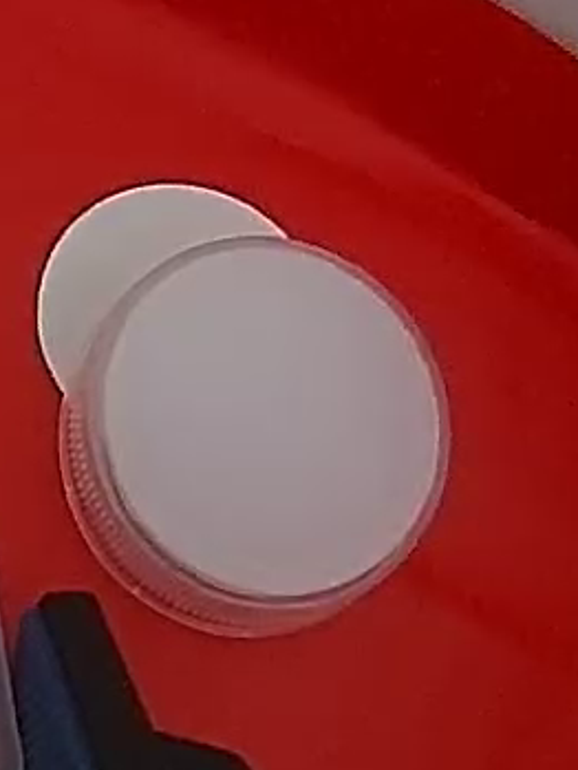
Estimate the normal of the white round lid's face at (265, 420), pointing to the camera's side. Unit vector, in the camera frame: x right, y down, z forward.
[0.28, -0.27, -0.92]
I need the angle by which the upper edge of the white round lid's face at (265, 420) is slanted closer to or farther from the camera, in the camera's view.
15° farther
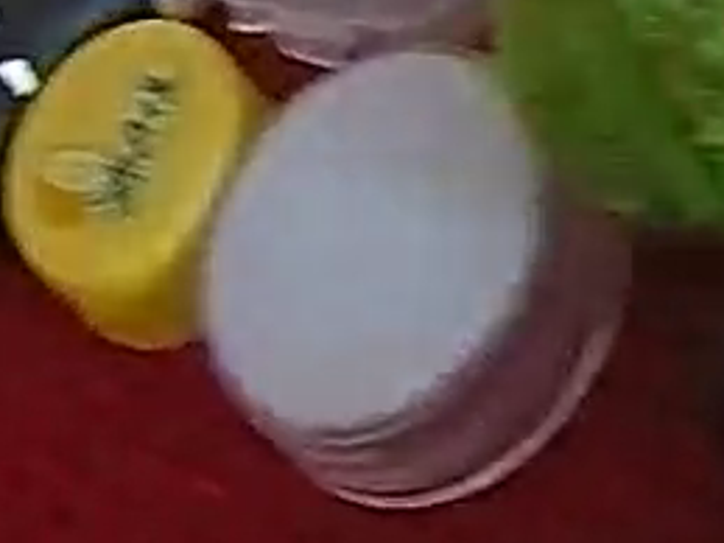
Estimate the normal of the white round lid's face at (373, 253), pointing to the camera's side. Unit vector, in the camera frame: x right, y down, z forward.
[-0.54, -0.45, -0.71]
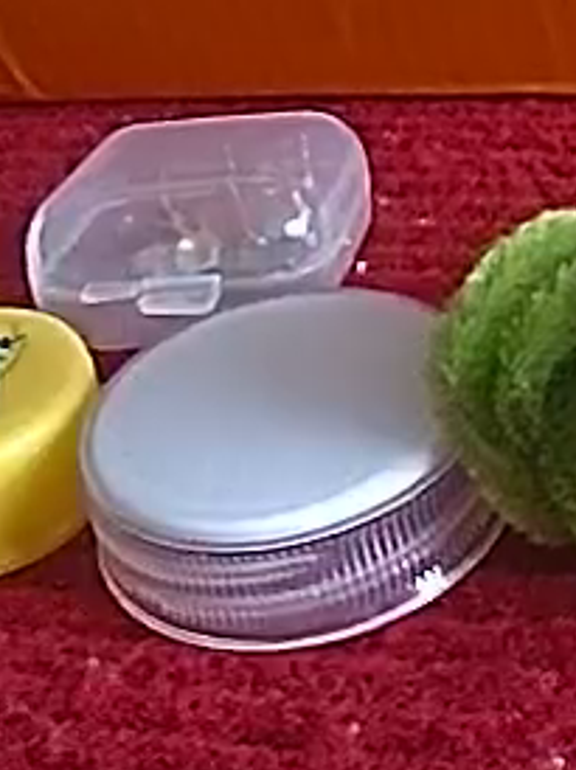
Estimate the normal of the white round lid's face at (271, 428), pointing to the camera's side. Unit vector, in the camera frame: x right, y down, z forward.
[-0.21, -0.81, -0.54]
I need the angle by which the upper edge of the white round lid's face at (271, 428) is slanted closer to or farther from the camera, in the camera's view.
55° farther
